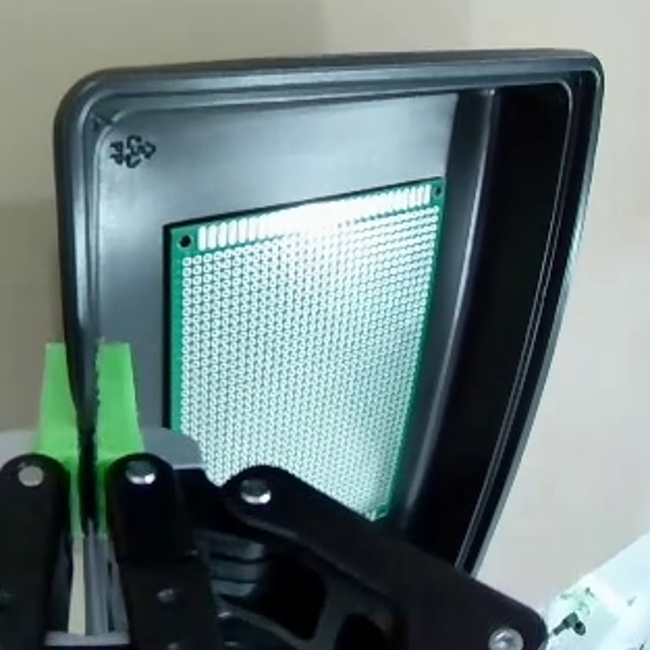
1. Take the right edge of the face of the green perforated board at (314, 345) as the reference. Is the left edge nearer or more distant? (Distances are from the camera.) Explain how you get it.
Normal (right, down, forward): x=0.52, y=0.45, z=-0.72
Result: Nearer.
